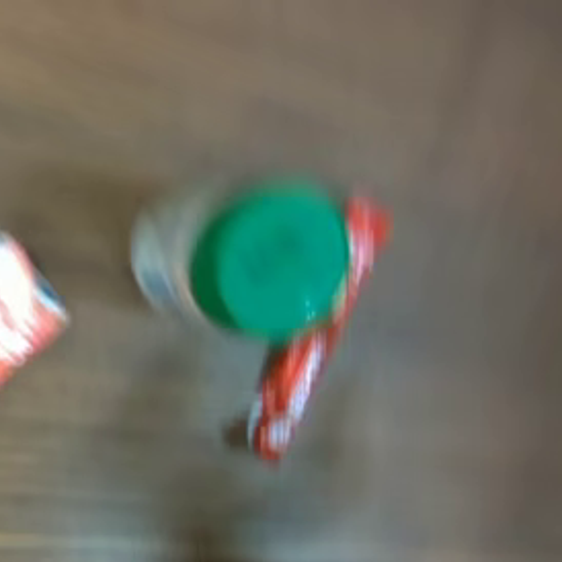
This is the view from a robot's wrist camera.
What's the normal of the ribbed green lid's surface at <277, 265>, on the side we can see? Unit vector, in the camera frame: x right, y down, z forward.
[0.62, 0.07, -0.78]
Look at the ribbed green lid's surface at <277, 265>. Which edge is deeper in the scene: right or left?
Right
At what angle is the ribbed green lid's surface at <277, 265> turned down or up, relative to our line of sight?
4° down
